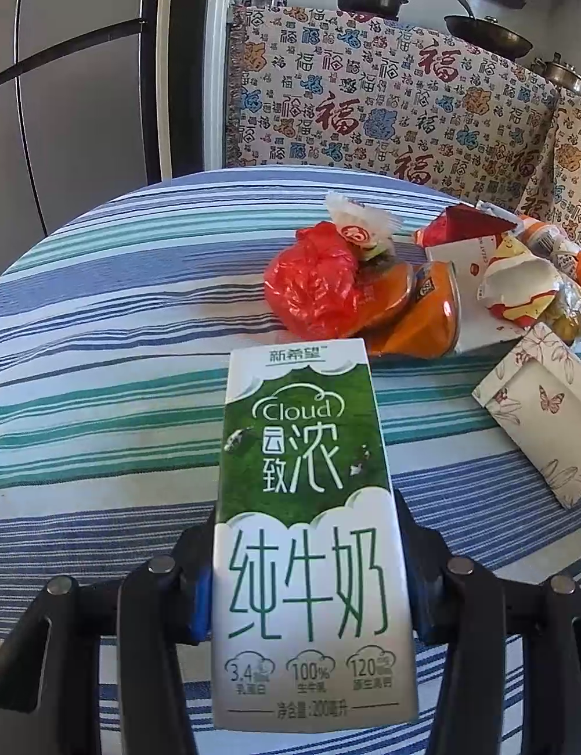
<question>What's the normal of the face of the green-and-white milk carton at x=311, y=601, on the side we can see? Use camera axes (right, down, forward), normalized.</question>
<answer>(-0.09, -0.71, -0.70)</answer>
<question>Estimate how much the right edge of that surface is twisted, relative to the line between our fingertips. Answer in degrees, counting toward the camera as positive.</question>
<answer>4</answer>
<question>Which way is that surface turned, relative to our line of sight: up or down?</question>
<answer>up</answer>
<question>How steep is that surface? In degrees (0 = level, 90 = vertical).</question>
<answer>10°</answer>
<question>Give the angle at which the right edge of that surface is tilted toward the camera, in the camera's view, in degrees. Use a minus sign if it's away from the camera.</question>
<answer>3</answer>
